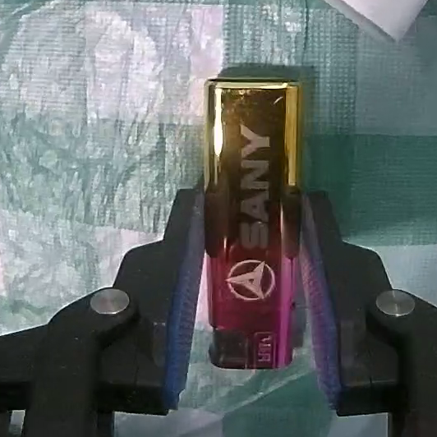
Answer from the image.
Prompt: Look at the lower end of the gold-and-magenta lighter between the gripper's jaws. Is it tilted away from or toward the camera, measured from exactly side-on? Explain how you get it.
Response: Ends: lower (250, 368); upper (253, 79)
Axis, upper to lower (right, down, forward): [0.01, 0.95, 0.32]
Result: Away.

